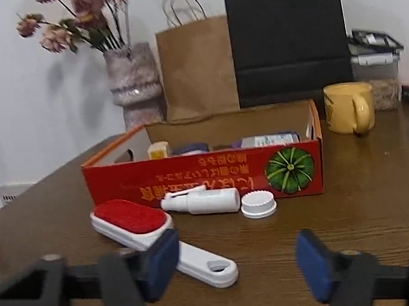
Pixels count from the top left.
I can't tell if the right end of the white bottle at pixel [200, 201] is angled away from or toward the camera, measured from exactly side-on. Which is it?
toward
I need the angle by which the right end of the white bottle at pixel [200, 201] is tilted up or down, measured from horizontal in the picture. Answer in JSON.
{"direction": "up", "degrees": 2}
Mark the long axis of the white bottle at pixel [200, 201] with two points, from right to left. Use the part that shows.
[240, 199] and [160, 202]
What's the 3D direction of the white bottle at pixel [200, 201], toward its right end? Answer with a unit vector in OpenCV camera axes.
(0.91, -0.09, -0.41)
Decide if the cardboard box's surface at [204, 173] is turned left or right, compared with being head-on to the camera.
left
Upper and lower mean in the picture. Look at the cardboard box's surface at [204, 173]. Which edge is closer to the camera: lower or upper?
the upper edge
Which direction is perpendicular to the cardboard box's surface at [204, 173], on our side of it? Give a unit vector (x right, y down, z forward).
(-0.24, 0.38, -0.89)
